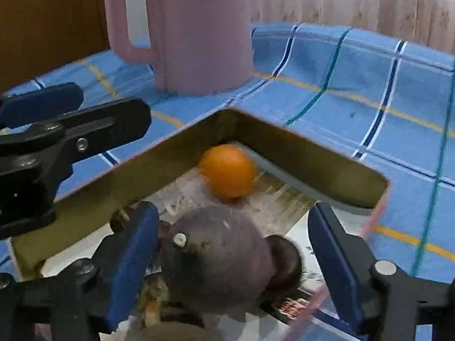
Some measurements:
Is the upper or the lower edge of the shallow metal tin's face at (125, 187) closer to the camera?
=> Upper
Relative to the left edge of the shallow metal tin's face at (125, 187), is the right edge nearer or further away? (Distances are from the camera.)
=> Further away
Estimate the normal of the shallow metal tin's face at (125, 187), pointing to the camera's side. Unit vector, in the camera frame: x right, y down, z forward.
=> (0.71, 0.51, -0.49)
